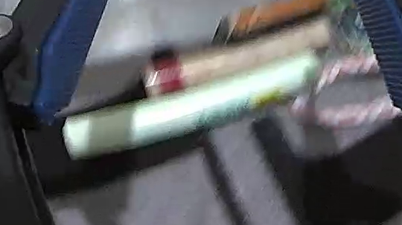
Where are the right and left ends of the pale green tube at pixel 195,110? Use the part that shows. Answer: 322,64 and 64,140
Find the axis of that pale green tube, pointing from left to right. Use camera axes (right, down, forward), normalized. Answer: [0.95, -0.32, 0.07]
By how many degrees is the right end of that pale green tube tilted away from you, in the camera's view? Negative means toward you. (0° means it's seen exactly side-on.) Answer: 4
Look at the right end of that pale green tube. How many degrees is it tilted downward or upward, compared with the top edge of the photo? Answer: 16° upward.
